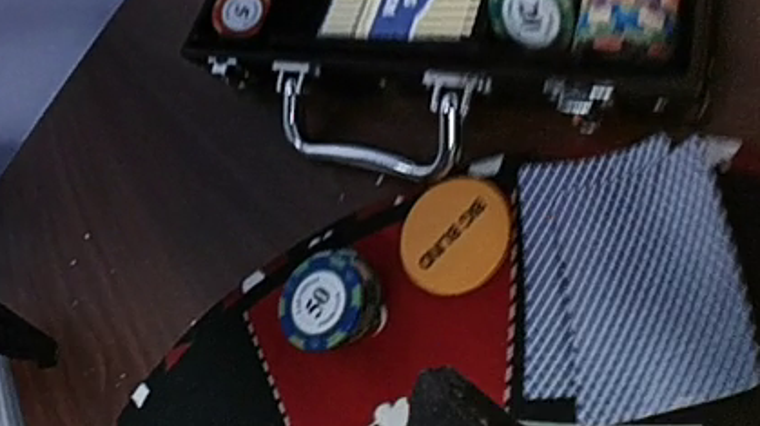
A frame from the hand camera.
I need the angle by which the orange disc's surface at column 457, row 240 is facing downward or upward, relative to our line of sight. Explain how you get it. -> Normal (right, down, forward): (-0.50, -0.29, -0.82)
Result: up by 16 deg
